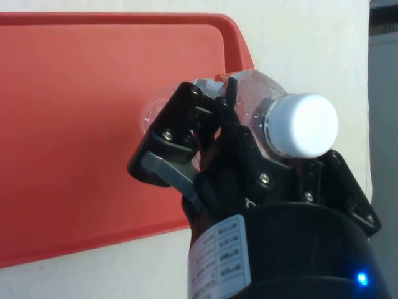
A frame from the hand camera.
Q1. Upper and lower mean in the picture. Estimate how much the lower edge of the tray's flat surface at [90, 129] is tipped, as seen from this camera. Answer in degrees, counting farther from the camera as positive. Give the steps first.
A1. Normal (right, down, forward): (0.38, 0.11, -0.92)
Result: 4

